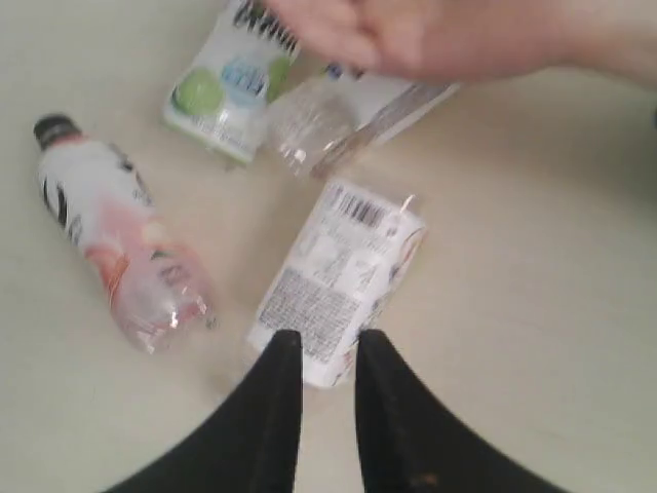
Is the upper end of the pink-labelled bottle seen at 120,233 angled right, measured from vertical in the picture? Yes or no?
no

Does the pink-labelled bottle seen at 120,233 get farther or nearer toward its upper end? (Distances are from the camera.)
farther

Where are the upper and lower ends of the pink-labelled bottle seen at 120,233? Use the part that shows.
48,115 and 185,341

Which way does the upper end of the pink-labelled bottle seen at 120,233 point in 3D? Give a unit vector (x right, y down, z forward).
(-0.58, -0.75, 0.31)

